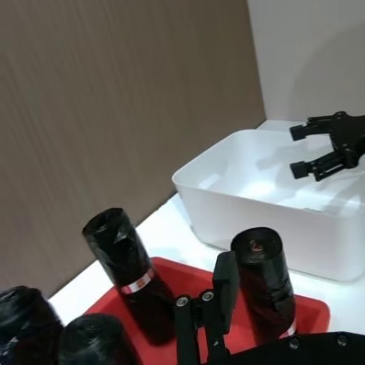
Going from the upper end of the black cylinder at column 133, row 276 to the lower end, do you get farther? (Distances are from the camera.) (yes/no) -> yes
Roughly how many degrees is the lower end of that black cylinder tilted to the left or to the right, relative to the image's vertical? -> 30° right
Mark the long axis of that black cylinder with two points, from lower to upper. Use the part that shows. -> column 170, row 339 and column 98, row 214
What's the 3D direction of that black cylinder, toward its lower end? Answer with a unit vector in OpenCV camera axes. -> [0.37, 0.85, 0.39]
